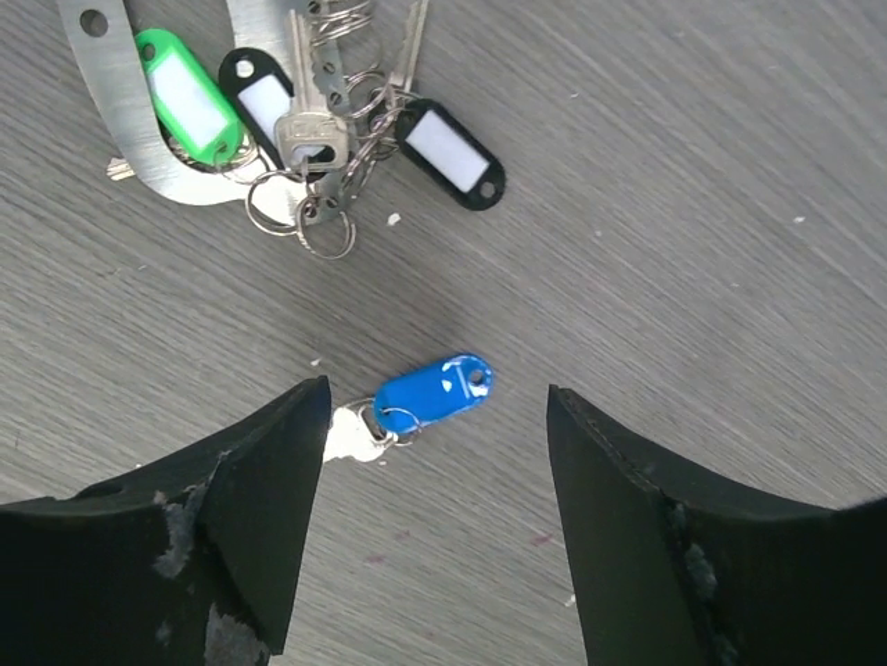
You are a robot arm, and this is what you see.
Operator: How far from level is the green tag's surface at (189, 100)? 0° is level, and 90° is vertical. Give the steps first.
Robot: Normal (right, down, forward): [-0.05, 0.14, -0.99]
Up: [0.15, 0.18, -0.97]
Result: 12 degrees.
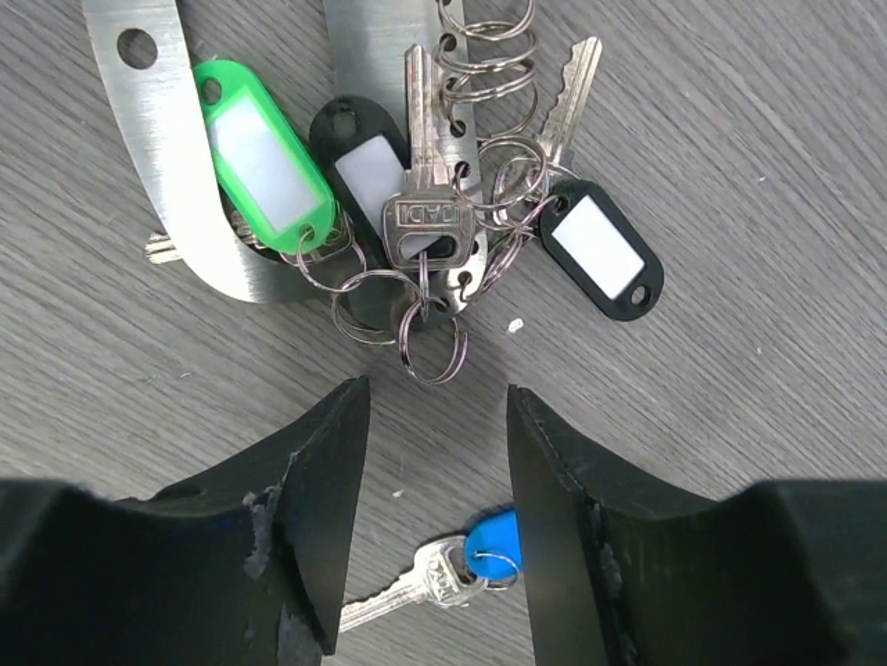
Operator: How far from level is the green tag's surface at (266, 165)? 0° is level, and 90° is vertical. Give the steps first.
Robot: Normal (right, down, forward): [-0.04, 0.25, -0.97]
Up: [0.15, 0.27, -0.95]
Result: 11 degrees.
